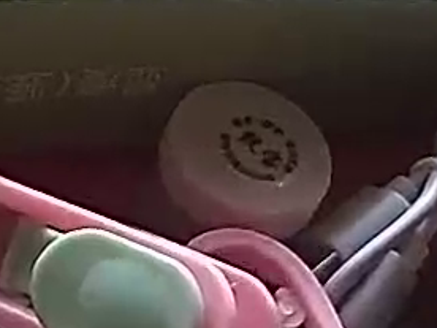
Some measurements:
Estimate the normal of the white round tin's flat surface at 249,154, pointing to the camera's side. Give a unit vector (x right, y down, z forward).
(0.32, -0.58, -0.75)
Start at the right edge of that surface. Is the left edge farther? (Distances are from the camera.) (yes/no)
no
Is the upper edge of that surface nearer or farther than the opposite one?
farther
